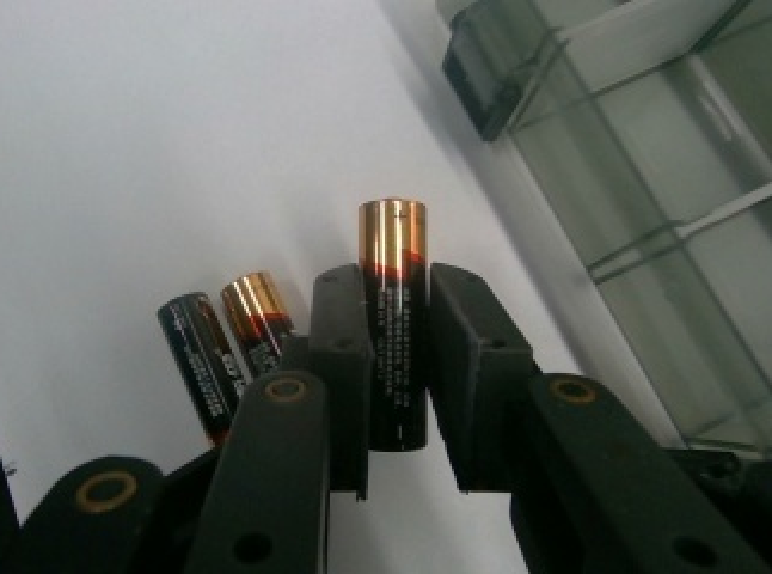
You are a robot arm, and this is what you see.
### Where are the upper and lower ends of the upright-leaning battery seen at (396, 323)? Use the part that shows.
(392, 199) and (400, 450)

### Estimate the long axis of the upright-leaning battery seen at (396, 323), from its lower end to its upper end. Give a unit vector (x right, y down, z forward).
[-0.03, -1.00, 0.07]

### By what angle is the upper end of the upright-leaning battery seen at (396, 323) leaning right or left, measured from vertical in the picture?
Left by 2 degrees.

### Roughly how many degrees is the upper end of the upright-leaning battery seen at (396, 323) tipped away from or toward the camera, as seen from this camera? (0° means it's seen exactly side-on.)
0 degrees.

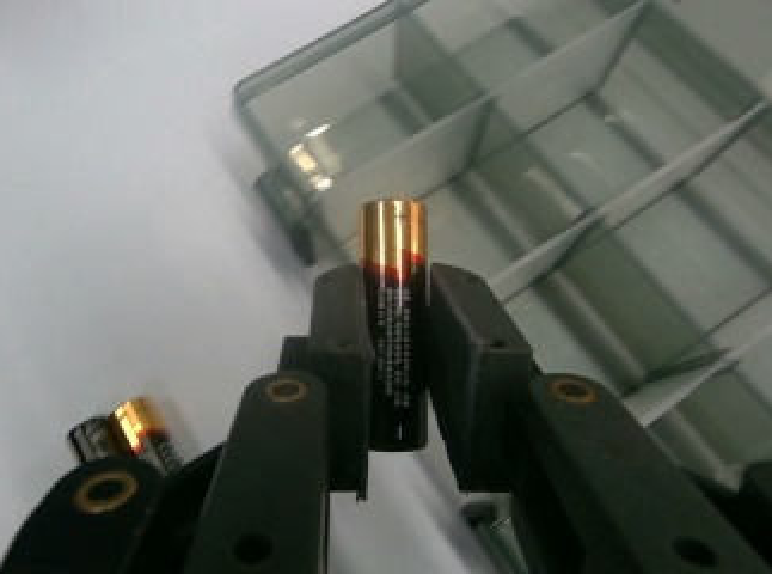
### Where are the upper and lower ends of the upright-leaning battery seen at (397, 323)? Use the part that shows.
(392, 199) and (401, 450)

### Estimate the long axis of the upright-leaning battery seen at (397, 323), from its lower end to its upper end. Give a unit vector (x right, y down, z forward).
[-0.04, -1.00, -0.03]

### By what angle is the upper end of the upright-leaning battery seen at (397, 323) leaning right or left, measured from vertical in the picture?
Left by 2 degrees.

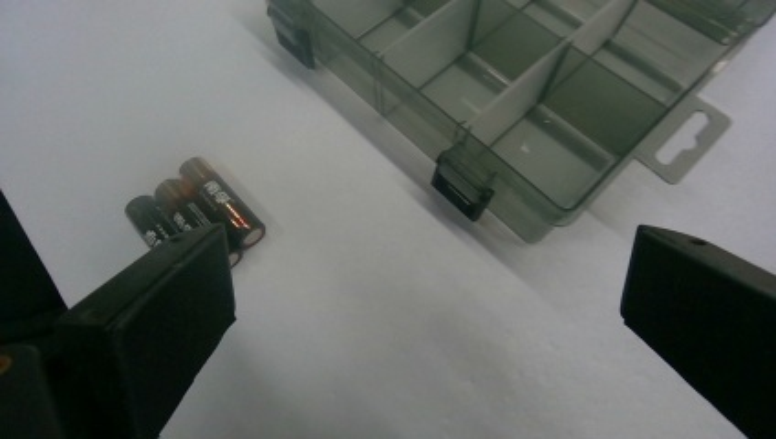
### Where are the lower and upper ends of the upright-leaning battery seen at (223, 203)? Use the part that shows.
(257, 242) and (187, 161)

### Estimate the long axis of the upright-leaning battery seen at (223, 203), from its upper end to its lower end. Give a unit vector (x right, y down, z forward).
[0.69, 0.69, -0.23]

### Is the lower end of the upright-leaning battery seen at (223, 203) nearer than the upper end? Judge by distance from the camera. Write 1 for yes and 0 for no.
1

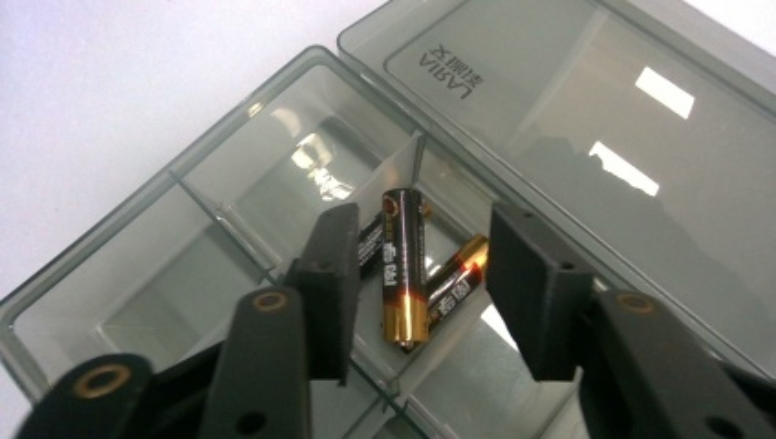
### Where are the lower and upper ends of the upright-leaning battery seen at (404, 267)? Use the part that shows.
(407, 350) and (401, 189)

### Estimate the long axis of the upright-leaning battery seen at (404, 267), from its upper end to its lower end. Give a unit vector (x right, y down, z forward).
[0.03, 0.96, -0.29]

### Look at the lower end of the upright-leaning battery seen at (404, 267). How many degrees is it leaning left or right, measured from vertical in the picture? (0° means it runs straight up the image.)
Right by 2 degrees.

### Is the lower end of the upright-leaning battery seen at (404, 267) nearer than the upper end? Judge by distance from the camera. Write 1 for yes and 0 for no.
1

